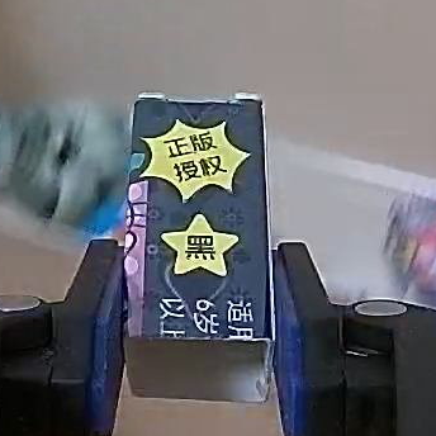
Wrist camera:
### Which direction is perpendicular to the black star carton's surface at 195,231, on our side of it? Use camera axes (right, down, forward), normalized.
(-0.08, -0.56, -0.82)

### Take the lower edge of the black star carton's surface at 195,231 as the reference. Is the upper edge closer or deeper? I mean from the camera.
deeper

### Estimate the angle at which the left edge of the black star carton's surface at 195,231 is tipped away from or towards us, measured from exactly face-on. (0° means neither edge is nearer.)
away from us by 7 degrees

